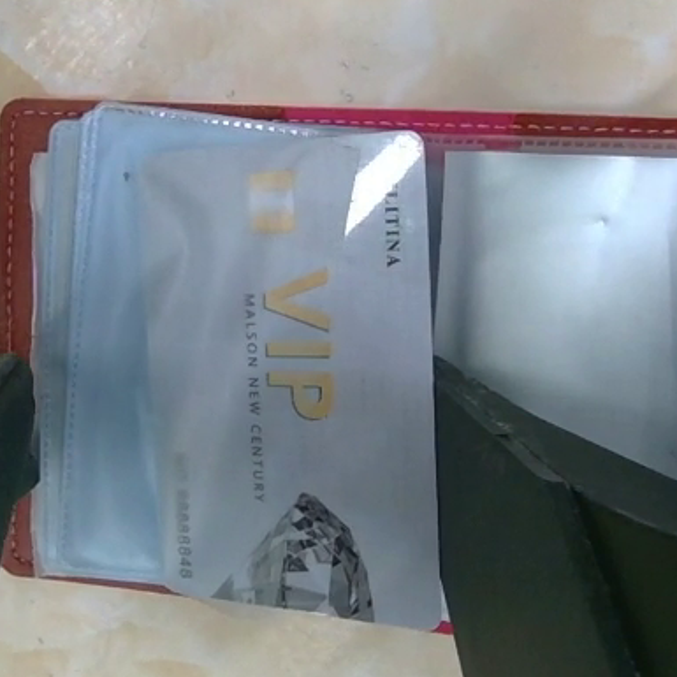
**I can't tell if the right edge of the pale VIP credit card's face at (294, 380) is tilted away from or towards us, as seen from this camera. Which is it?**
towards us

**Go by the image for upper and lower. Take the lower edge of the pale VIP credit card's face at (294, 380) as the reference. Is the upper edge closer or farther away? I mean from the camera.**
closer

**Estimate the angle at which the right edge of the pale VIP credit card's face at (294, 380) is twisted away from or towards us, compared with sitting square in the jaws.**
towards us by 14 deg

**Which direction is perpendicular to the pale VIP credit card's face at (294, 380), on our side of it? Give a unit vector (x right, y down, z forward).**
(-0.12, 0.16, -0.98)

